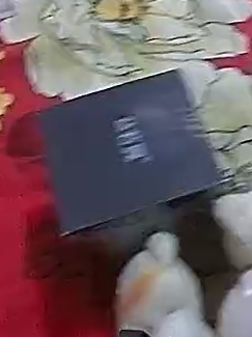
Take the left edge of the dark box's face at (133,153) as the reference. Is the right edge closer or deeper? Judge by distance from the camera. Closer.
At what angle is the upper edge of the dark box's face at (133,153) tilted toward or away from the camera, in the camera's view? Away from the camera by 38 degrees.
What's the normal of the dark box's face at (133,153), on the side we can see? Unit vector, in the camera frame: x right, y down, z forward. x=-0.17, y=-0.60, z=-0.78
